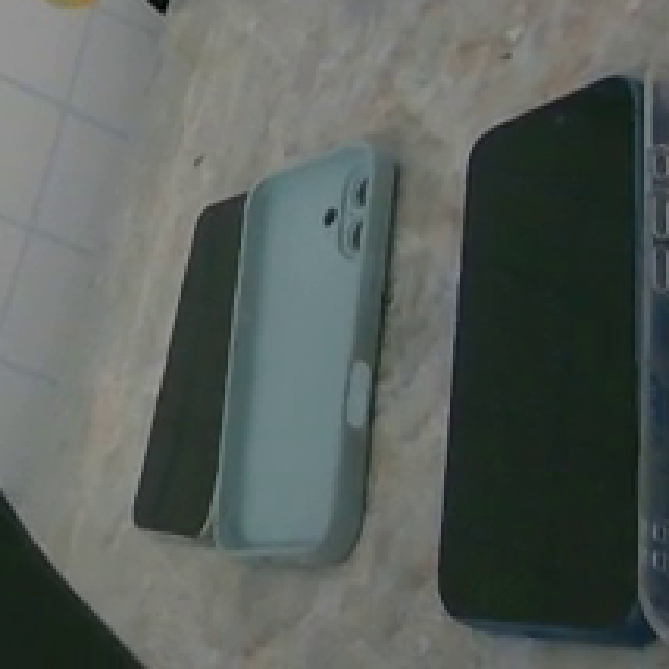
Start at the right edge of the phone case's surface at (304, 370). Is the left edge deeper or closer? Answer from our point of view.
Deeper.
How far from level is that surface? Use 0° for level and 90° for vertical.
2 degrees.
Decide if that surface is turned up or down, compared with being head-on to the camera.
Up.
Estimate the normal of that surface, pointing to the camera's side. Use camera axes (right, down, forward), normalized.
x=-0.80, y=-0.32, z=-0.50
